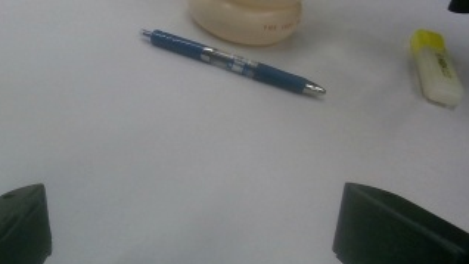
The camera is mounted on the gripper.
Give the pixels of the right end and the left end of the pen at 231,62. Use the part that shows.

325,93 and 140,32

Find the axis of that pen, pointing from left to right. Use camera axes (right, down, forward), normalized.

x=0.93, y=0.36, z=0.01

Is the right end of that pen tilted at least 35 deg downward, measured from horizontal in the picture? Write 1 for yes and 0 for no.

0

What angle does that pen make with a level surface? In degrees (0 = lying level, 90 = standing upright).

0 deg

